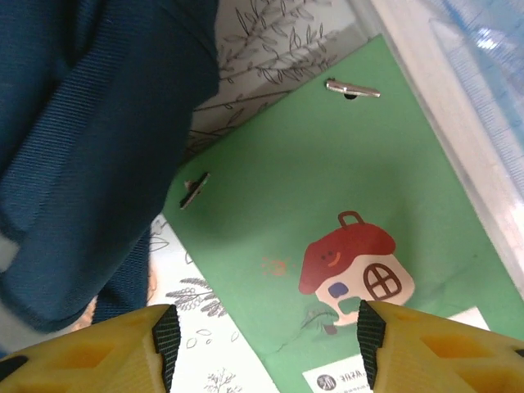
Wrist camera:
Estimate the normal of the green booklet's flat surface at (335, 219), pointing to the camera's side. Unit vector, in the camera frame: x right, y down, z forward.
(-0.18, 0.18, -0.97)

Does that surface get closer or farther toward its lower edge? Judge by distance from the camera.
Farther.

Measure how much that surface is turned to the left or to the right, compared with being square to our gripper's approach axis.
10 degrees left.

